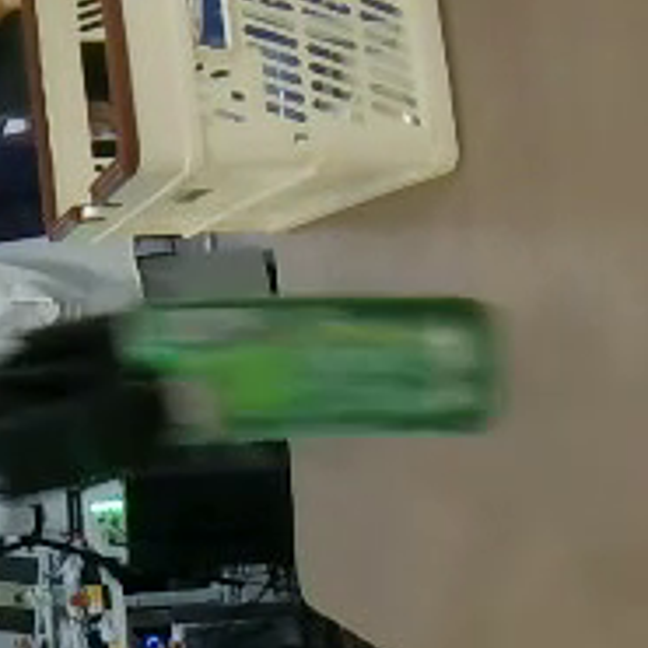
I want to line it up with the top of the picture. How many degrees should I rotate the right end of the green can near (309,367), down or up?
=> turn it down by 4°
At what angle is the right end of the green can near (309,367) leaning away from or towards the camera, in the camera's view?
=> away from the camera by 22°
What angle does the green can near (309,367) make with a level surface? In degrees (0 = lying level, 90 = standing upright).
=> 86°
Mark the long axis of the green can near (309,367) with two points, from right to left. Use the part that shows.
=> (494,357) and (124,382)
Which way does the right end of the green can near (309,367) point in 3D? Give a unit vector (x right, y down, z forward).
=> x=0.92, y=-0.06, z=0.38
